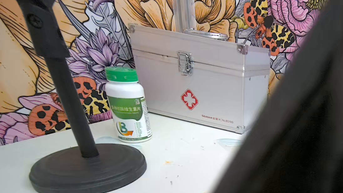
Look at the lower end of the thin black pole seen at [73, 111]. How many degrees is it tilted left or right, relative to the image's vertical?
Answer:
Right by 20 deg
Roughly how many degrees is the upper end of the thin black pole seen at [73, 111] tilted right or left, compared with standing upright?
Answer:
Left by 1 deg
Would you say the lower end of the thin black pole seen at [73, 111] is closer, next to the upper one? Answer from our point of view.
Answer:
No
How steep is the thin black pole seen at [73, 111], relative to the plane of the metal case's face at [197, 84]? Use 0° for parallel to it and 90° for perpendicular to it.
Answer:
5 deg
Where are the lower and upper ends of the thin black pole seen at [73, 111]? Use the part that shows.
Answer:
[91, 157] and [54, 57]
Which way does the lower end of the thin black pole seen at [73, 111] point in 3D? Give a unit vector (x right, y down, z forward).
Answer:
(0.03, 0.95, 0.31)
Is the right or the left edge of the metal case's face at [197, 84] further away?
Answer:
The left edge
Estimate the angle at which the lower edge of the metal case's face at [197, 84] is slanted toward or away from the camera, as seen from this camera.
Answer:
Away from the camera by 8 deg
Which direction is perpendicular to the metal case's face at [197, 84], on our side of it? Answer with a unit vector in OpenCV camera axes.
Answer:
(-0.65, 0.16, -0.74)
